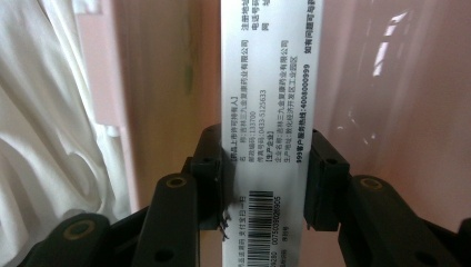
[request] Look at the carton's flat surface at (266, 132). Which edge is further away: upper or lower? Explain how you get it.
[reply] Normal (right, down, forward): x=-0.01, y=0.27, z=-0.96
Result: lower
